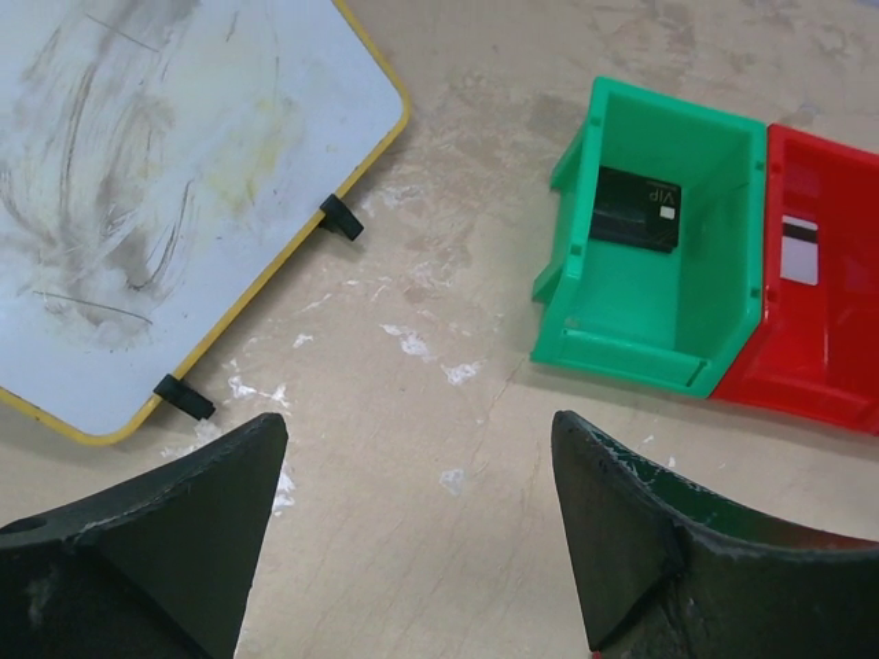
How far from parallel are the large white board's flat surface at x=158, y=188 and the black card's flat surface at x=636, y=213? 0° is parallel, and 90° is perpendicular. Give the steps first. Normal (right, down, forward): (0.57, 0.12, -0.81)
Other normal: (0.12, -0.23, -0.96)
Result: 34°
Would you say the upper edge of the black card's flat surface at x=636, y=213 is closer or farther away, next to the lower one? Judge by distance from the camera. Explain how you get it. Normal (right, down, forward): (0.12, -0.23, -0.96)
Result: farther away
